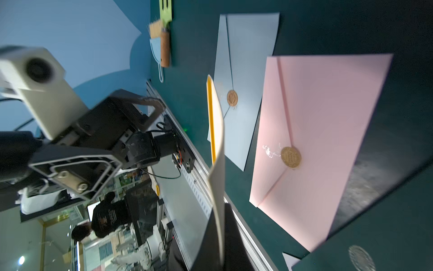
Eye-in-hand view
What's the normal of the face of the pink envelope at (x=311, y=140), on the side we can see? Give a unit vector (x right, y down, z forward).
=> x=-0.78, y=0.22, z=-0.58
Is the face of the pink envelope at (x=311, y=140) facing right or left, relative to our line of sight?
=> Left
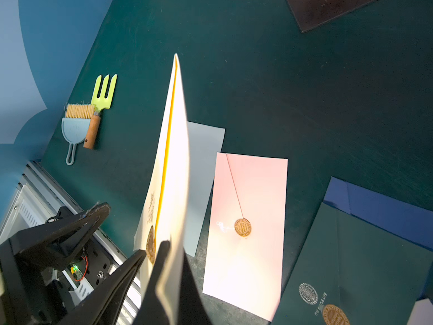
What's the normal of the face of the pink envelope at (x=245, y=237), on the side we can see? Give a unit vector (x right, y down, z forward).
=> x=-0.18, y=-0.12, z=-0.98
